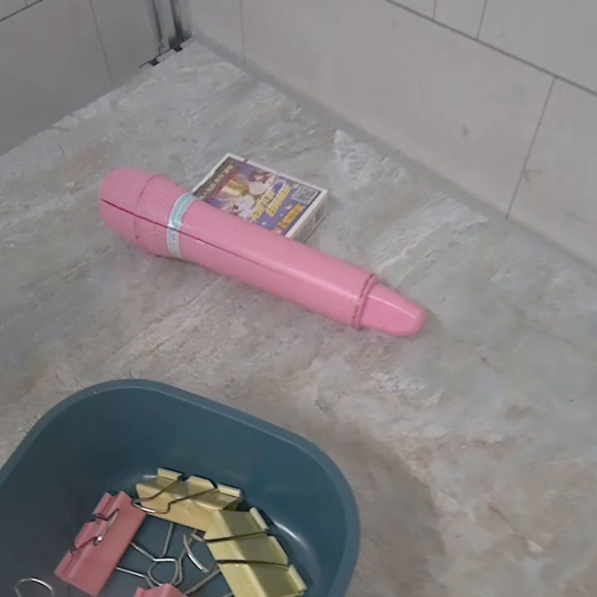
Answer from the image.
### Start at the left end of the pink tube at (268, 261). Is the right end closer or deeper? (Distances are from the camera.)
closer

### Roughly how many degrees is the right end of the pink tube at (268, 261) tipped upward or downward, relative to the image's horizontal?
down by 23 deg

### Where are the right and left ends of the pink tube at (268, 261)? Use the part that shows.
(422, 326) and (101, 191)

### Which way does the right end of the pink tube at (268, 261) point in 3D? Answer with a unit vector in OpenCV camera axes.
[0.88, 0.34, -0.32]

